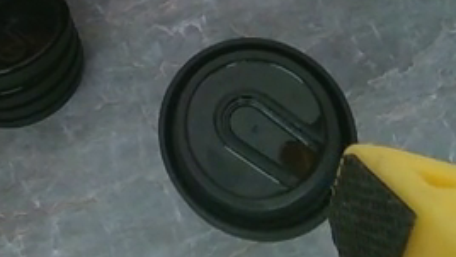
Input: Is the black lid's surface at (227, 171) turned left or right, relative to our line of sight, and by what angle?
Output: 3 deg left
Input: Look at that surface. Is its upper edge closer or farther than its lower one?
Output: farther
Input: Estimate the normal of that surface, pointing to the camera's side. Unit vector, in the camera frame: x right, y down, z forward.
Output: [-0.05, -0.23, -0.97]
